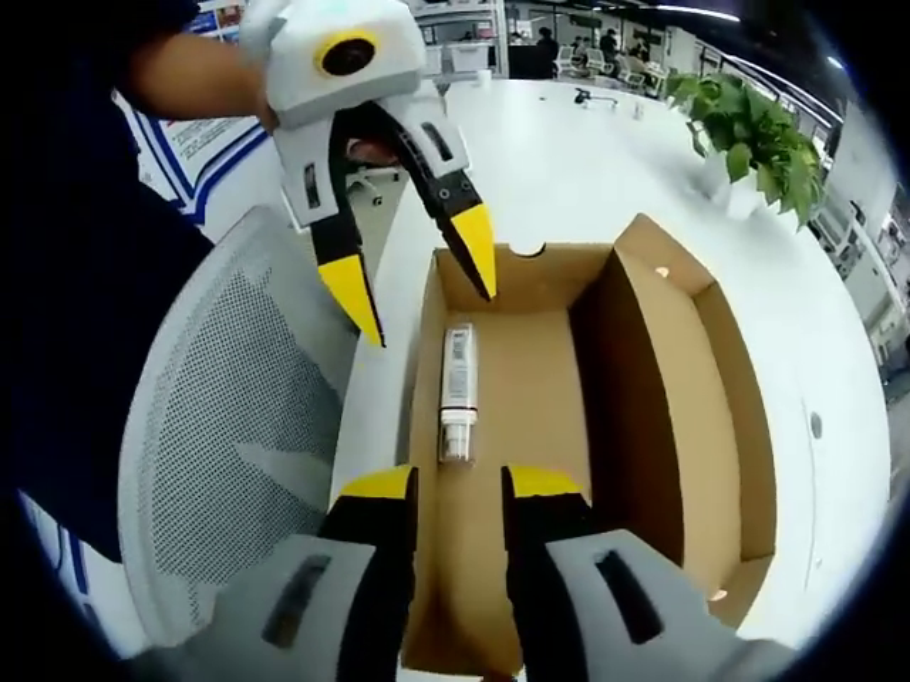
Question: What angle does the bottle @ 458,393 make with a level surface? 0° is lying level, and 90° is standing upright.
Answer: 3 degrees

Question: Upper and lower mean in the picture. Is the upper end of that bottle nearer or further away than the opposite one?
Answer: Further away

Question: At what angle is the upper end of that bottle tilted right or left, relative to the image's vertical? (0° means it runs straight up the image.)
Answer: 2 degrees right

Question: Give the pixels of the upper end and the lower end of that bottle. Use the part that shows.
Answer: 460,324 and 456,462

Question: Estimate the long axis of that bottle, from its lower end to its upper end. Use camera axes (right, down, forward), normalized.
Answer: (0.03, -0.88, 0.47)

